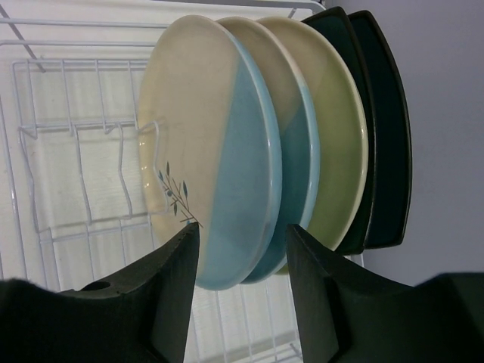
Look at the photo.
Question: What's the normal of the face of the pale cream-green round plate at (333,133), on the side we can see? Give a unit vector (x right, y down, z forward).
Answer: x=-0.77, y=0.10, z=-0.64

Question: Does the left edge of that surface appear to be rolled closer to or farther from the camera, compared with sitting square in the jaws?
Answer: farther

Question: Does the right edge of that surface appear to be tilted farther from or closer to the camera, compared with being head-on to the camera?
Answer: closer

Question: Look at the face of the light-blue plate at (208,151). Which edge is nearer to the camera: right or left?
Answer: right

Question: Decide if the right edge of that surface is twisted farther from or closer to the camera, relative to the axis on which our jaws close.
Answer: closer

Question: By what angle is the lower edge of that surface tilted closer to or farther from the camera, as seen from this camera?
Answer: 7° farther

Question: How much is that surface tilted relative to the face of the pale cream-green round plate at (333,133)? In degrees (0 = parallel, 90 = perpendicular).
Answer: 3°

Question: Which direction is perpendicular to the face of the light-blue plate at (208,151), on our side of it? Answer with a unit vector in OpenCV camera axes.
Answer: x=-0.79, y=0.12, z=-0.60

